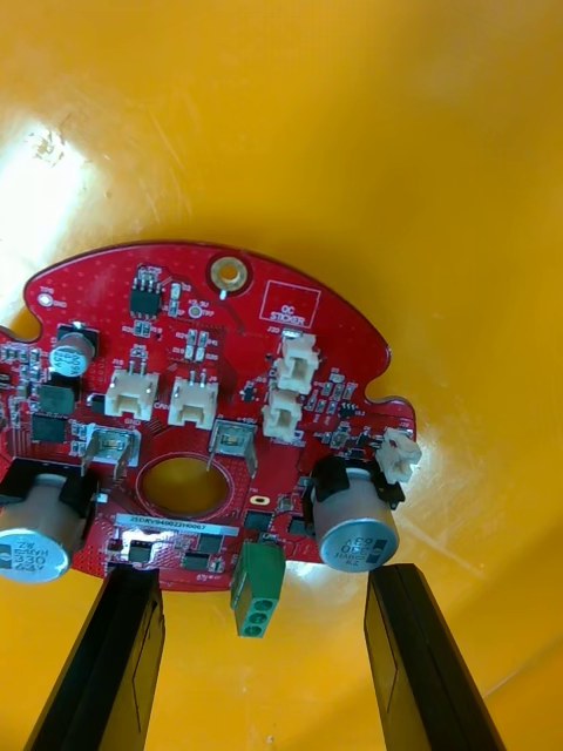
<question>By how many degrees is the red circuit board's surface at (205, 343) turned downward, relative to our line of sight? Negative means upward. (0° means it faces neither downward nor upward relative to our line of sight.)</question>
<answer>28</answer>
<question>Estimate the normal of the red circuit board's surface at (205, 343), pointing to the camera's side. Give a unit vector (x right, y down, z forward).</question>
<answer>(0.08, 0.52, -0.85)</answer>
